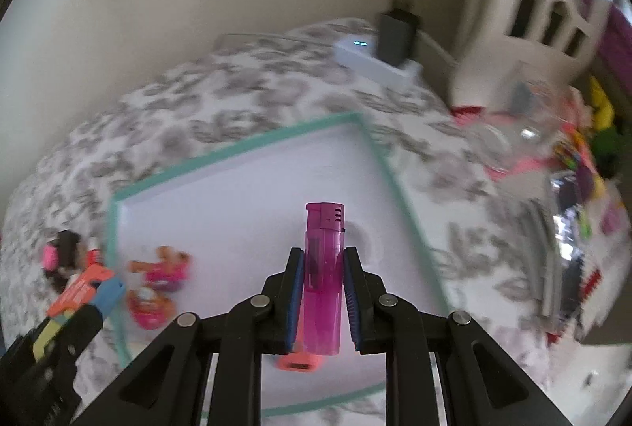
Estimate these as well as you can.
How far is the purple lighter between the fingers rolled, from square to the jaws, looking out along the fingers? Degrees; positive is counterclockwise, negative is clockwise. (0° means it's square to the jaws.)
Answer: -3
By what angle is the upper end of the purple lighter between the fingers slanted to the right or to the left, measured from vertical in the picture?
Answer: 3° right
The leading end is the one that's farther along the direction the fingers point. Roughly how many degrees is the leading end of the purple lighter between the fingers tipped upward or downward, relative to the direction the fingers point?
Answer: 67° up
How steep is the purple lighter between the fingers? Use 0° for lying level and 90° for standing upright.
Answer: 18°
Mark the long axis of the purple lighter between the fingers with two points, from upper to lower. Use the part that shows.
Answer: (327, 202) and (318, 354)
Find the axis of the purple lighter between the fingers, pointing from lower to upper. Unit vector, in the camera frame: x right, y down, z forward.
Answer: x=0.05, y=-1.00, z=0.05
